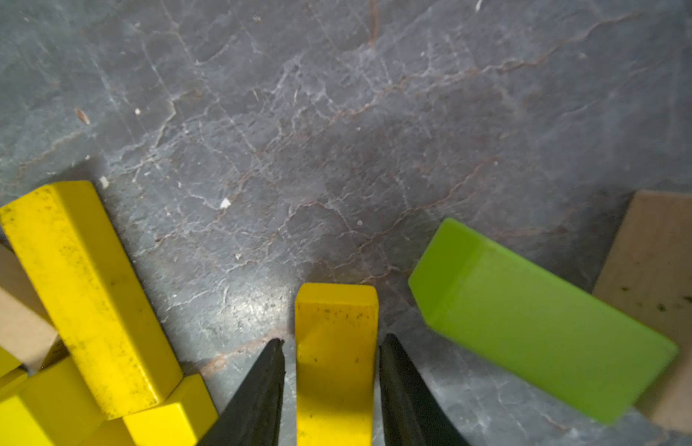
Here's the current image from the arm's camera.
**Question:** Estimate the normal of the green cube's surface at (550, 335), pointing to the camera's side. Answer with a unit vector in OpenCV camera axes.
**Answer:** [-0.04, 0.21, -0.98]

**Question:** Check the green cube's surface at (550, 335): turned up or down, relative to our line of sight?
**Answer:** down

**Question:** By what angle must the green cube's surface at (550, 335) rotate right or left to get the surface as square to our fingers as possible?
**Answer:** turn it right by 6 deg

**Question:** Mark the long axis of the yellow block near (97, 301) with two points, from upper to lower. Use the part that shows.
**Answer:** (46, 184) and (147, 413)

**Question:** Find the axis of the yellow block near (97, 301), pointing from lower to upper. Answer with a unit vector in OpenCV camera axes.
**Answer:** [-0.31, -0.94, -0.17]

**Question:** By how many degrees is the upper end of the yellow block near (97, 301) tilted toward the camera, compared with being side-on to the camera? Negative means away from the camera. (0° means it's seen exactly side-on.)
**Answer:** 6

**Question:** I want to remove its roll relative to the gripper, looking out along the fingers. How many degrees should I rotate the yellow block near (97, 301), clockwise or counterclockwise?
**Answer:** turn it clockwise by 20 deg

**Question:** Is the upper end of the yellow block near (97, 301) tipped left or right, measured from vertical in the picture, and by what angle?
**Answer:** left by 24 deg

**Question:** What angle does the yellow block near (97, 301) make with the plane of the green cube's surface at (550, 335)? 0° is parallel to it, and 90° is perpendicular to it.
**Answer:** 1 deg

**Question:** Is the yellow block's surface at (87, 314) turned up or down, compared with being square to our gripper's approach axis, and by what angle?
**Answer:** up by 16 deg

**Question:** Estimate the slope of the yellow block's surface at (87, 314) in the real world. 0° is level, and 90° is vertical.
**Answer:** 0 deg

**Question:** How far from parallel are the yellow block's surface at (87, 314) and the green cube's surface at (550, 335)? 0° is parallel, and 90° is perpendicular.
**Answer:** 1 deg

